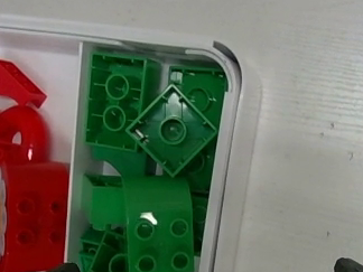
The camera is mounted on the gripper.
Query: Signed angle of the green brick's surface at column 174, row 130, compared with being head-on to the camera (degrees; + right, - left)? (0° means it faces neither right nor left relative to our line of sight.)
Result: -9
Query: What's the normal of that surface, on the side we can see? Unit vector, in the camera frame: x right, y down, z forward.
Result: x=-0.14, y=-0.07, z=-0.99
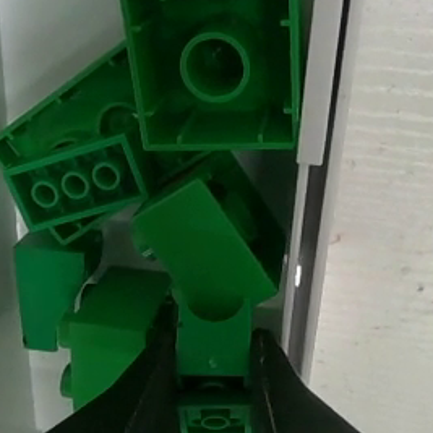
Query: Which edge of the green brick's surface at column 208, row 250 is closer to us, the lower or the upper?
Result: the upper edge
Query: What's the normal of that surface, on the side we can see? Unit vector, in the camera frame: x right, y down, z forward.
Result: x=-0.16, y=0.35, z=-0.92
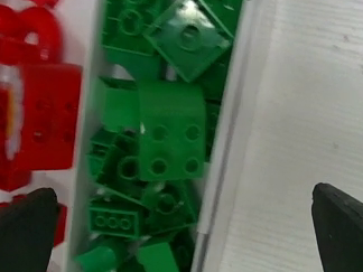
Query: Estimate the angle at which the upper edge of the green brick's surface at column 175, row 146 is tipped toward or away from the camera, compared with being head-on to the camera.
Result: 5 degrees toward the camera
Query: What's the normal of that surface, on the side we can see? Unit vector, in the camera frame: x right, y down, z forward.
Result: x=0.19, y=0.07, z=-0.98
